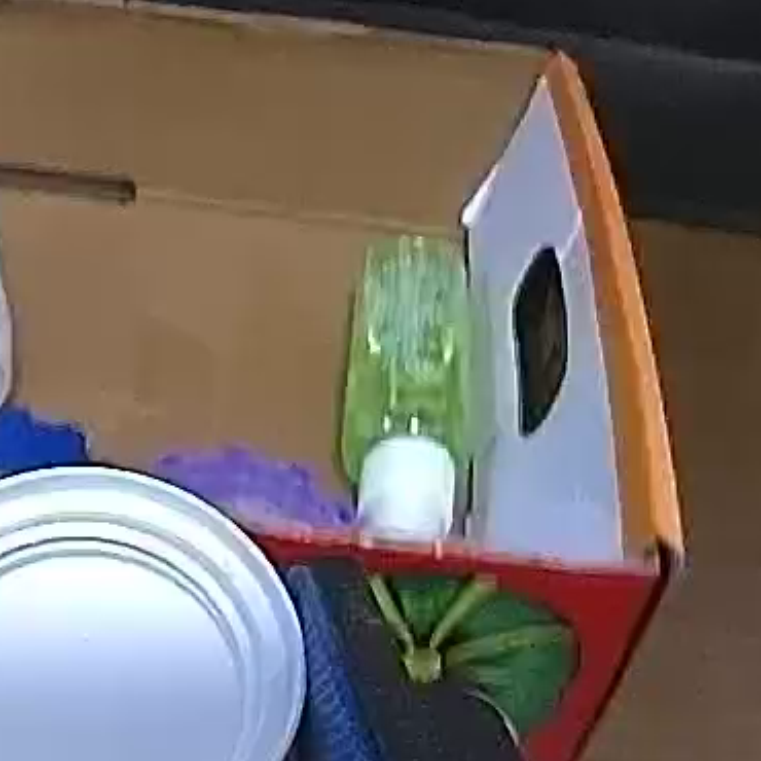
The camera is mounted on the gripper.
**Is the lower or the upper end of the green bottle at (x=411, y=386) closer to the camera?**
lower

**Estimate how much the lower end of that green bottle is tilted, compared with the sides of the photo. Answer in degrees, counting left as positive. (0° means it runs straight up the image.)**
5

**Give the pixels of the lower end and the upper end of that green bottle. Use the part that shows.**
(x=397, y=536) and (x=422, y=235)

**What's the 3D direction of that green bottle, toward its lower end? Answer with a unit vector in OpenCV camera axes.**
x=-0.07, y=0.66, z=-0.75

